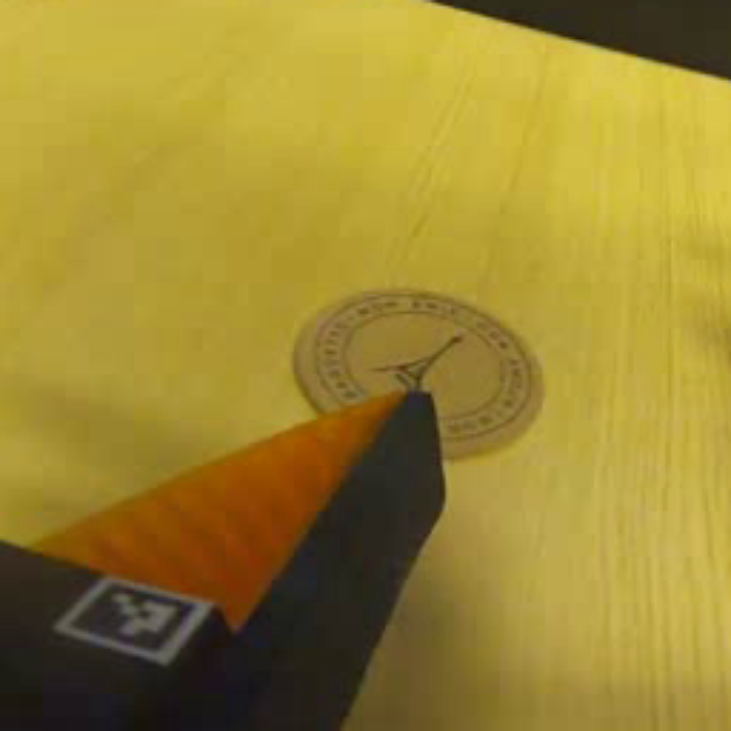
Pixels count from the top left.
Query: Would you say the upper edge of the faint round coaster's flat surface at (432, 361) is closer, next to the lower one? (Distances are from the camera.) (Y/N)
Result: N
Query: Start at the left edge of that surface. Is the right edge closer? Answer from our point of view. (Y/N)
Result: N
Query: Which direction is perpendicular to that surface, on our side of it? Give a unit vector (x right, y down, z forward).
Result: [0.09, -0.61, -0.79]
